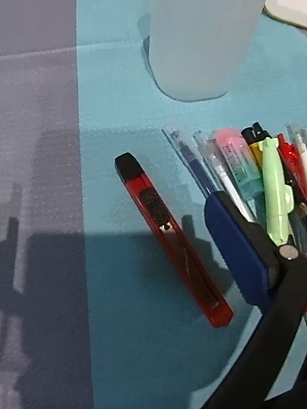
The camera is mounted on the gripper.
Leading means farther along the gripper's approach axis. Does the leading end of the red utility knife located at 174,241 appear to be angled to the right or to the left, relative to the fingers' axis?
To the left.
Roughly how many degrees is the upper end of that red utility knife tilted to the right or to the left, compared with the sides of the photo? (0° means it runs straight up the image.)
To the left by 31°.
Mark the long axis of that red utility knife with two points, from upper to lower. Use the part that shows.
120,154 and 226,326
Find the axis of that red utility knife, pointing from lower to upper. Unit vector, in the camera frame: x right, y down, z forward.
(-0.51, -0.84, 0.18)
